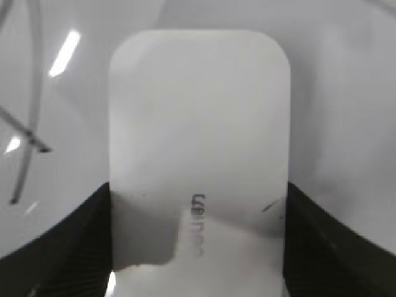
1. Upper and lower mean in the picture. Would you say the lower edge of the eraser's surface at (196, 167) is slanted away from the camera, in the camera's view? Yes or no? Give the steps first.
Normal (right, down, forward): x=-0.03, y=0.17, z=-0.99
Result: Yes
